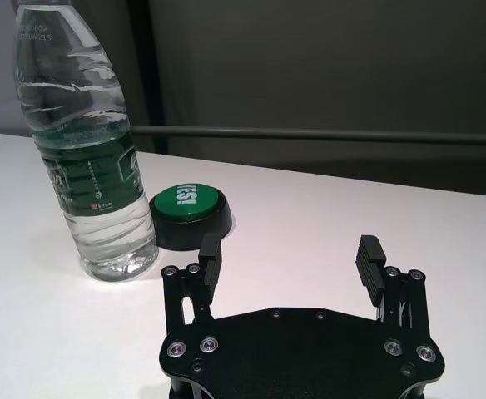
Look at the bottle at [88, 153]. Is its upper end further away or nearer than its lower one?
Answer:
nearer
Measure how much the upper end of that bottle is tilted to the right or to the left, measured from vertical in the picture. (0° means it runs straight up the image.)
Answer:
17 degrees left
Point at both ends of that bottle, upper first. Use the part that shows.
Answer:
[41, 0] and [126, 278]
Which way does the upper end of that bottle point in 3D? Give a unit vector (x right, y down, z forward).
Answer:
(-0.05, -0.88, -0.48)
